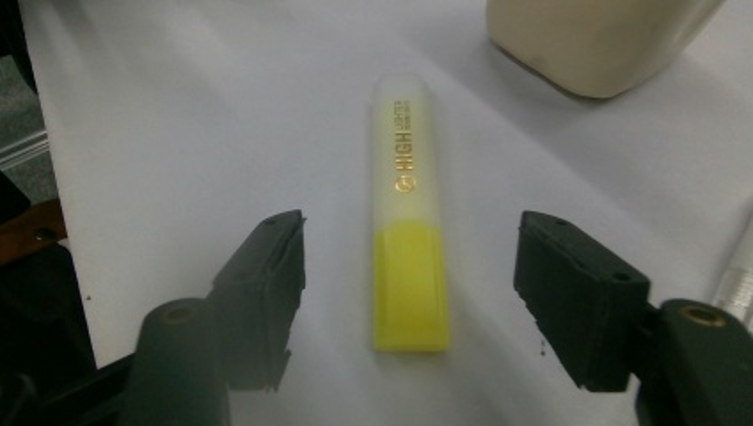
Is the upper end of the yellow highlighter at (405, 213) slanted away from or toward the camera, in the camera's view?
away from the camera
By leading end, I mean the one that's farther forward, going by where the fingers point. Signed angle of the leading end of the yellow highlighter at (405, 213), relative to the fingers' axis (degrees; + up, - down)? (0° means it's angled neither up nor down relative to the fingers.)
41
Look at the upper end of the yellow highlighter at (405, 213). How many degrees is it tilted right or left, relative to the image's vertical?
2 degrees left
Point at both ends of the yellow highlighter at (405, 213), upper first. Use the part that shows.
(400, 75) and (410, 352)
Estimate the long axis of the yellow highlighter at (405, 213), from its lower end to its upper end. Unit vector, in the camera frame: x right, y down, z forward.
(0.01, -0.86, 0.52)
